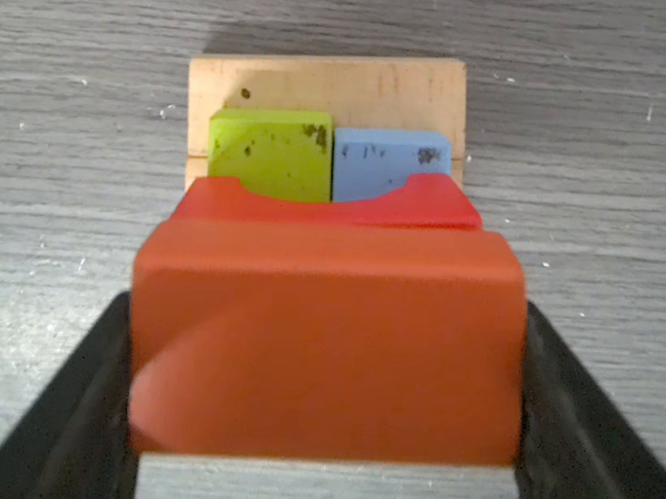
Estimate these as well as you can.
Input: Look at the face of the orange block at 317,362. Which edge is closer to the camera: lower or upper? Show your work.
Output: Normal (right, down, forward): [-0.02, 0.35, -0.94]
Result: upper
